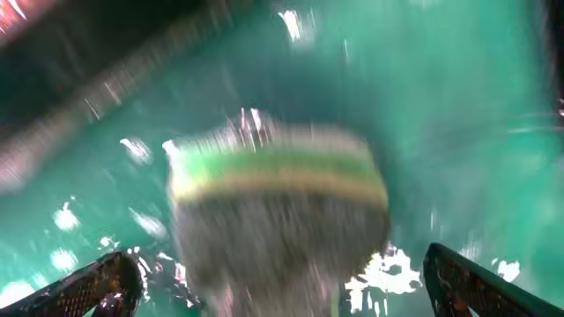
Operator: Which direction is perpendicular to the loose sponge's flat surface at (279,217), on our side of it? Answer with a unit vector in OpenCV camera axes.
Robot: [0.10, 0.34, -0.94]
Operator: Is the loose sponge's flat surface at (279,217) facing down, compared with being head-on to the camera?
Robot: Yes.
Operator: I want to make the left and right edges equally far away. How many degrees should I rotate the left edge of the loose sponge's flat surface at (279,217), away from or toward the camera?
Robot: Turn it away from the camera by 6°.
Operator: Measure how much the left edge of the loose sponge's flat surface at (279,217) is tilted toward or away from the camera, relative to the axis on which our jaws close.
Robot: Toward by 6°.
